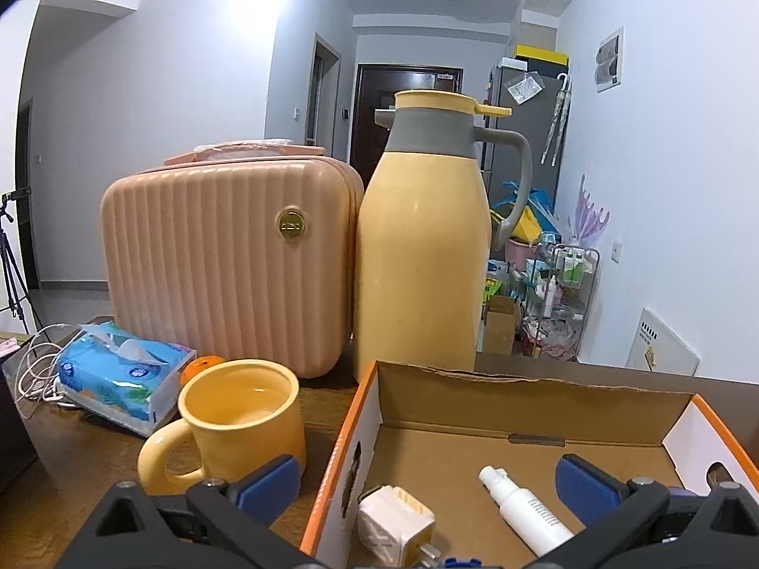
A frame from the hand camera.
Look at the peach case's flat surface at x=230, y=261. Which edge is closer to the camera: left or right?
right
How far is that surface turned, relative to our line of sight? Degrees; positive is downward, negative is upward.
16
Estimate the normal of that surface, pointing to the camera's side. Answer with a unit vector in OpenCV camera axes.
[-0.11, 0.29, -0.95]
